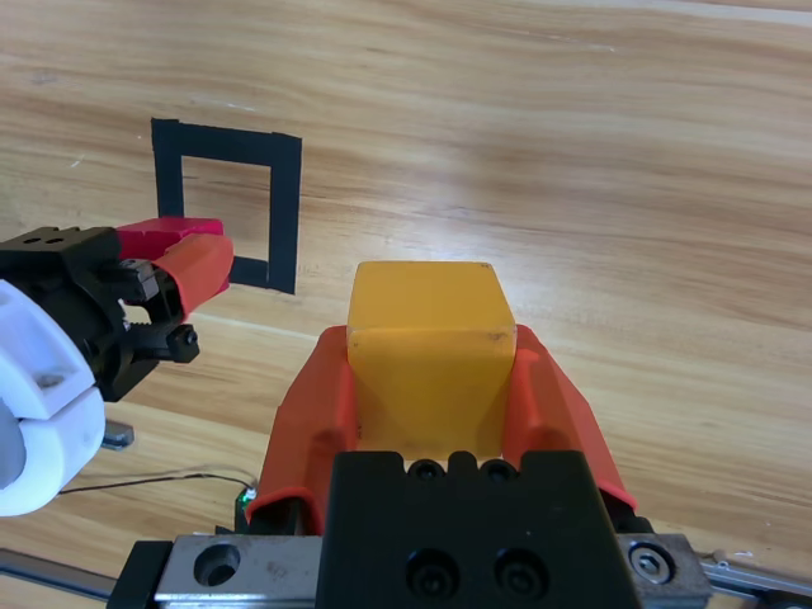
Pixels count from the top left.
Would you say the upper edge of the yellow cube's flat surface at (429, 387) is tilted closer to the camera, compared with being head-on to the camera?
yes
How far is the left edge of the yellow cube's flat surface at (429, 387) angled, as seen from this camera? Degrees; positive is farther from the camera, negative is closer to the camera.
-3
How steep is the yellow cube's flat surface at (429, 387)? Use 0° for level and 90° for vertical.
13°
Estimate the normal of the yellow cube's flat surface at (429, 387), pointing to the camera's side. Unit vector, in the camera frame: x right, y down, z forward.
(0.00, 0.45, -0.89)
